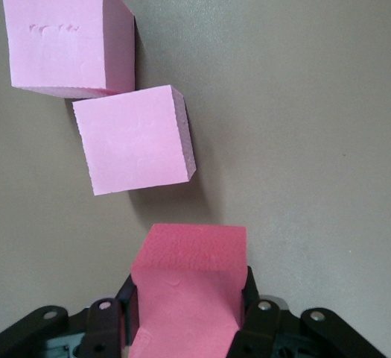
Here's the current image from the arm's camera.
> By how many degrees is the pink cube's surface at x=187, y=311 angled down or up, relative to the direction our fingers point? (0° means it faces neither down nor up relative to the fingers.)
4° down
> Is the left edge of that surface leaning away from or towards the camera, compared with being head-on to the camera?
Away from the camera
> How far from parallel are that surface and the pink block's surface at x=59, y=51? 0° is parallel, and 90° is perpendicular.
2°
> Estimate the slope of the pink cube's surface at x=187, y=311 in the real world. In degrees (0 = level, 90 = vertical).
1°
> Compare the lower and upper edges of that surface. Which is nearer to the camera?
The upper edge
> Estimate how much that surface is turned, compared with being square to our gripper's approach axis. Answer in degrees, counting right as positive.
-4
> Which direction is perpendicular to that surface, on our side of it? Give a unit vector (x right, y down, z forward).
[-0.12, 0.15, -0.98]
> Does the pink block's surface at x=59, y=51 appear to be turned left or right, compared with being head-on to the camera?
Left
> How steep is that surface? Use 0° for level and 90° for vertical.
0°
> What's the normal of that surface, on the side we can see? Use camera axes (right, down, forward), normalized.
[-0.09, 0.17, -0.98]
